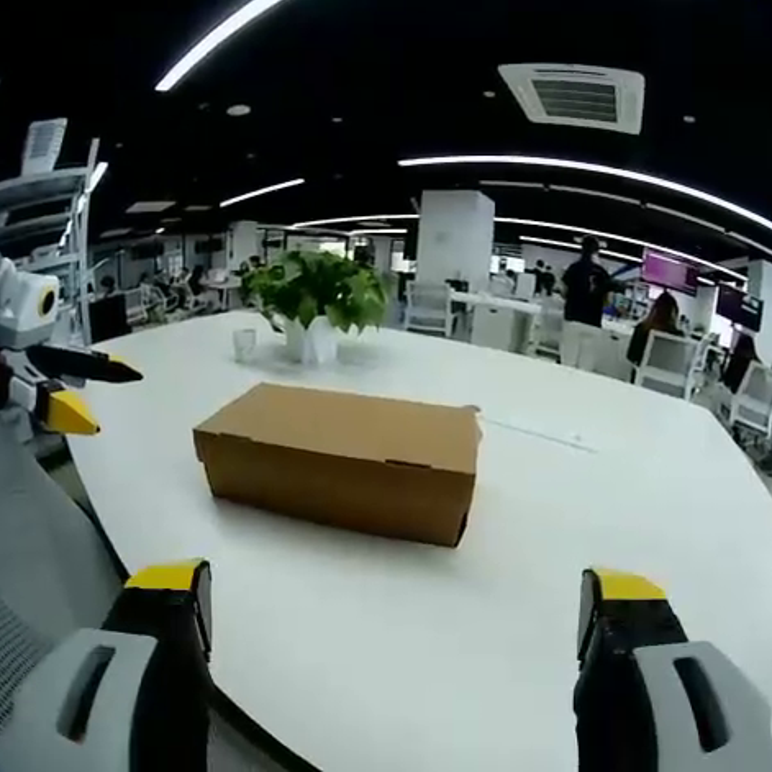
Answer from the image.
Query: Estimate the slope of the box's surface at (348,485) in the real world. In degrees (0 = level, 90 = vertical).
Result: 88°
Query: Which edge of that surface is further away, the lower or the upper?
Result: the lower edge
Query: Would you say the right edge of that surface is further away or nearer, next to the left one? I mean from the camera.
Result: nearer
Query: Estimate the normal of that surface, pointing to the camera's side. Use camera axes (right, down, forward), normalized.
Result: (-0.21, 0.35, -0.91)
